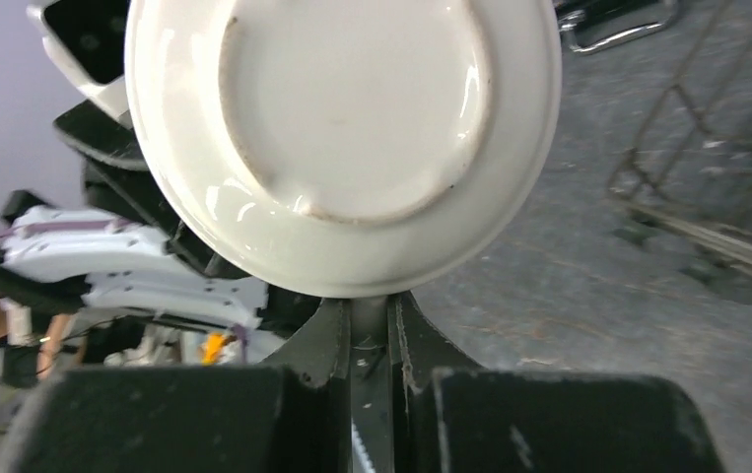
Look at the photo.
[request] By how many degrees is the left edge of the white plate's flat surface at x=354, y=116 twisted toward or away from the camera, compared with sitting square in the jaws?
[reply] toward by 5 degrees
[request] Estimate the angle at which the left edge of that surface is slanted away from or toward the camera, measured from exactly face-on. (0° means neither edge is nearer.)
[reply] toward by 2 degrees
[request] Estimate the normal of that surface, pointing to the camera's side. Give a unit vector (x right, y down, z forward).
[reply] (0.09, 0.23, -0.97)
